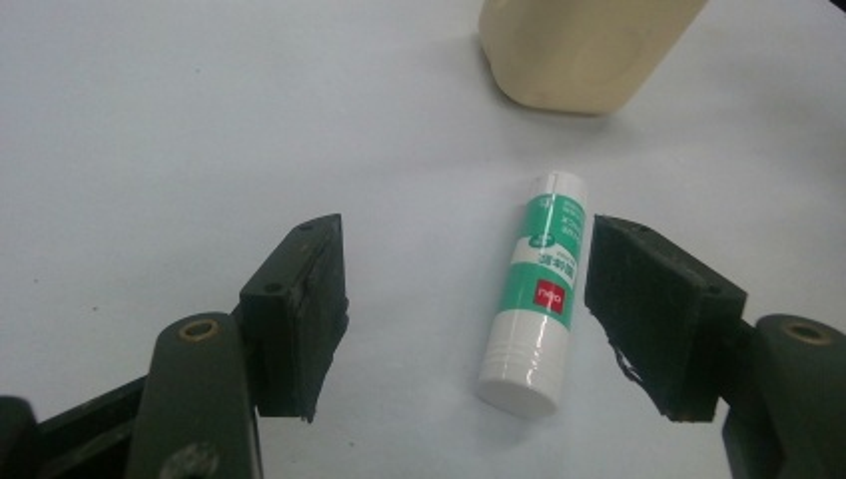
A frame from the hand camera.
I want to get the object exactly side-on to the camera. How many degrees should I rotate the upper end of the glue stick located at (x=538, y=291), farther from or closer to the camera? Turn it closer to the camera by 34 degrees
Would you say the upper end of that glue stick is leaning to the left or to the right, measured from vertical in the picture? To the right
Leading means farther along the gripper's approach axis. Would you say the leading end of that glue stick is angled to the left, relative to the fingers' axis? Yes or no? No
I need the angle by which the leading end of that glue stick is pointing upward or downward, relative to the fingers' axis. Upward by 37 degrees
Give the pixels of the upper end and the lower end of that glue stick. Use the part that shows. (x=563, y=172) and (x=512, y=413)
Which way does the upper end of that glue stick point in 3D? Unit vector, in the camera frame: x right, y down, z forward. x=0.32, y=-0.77, z=0.55
